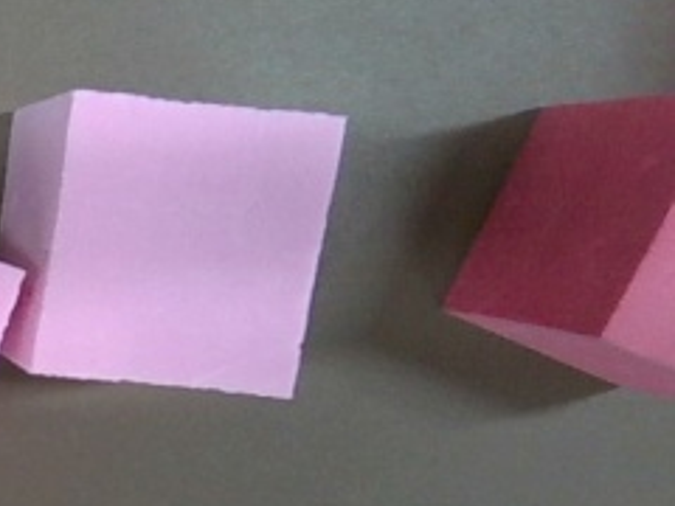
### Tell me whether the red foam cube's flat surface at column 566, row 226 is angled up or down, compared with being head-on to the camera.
Up

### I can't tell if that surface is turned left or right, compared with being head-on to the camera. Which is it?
Left

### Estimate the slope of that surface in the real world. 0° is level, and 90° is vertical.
90 deg

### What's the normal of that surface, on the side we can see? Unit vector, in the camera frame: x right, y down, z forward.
[-0.81, -0.37, -0.45]

